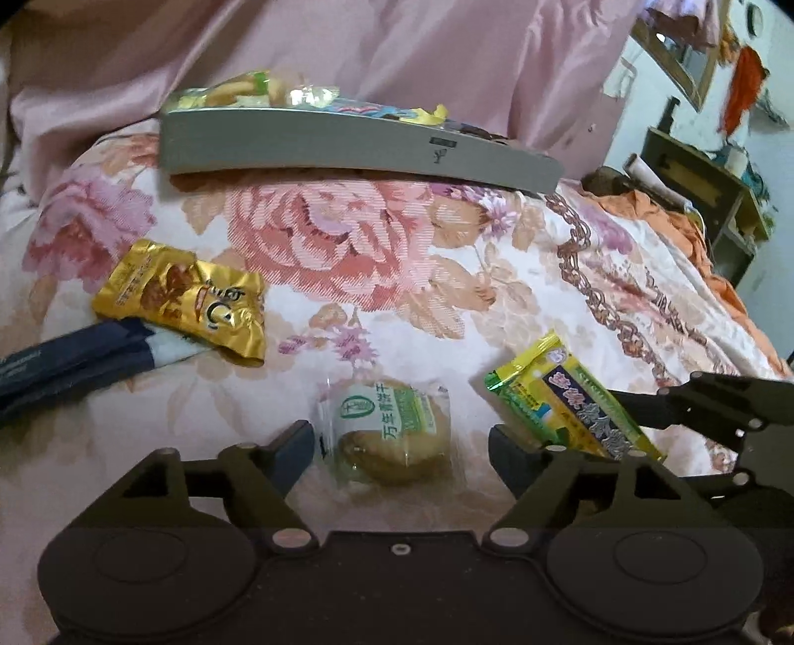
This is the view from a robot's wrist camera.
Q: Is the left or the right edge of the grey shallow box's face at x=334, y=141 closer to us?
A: left
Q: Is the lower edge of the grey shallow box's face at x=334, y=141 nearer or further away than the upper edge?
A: further away
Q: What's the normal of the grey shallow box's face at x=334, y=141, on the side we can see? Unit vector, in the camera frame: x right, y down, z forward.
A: [0.46, 0.69, -0.55]
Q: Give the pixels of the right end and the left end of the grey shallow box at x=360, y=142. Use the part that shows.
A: x=560, y=181 and x=158, y=144
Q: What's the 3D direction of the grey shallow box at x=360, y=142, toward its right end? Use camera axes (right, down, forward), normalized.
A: [0.84, -0.14, 0.53]
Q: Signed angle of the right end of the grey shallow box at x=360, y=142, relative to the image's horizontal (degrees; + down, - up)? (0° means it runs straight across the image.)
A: 5
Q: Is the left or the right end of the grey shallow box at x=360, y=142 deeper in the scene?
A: right
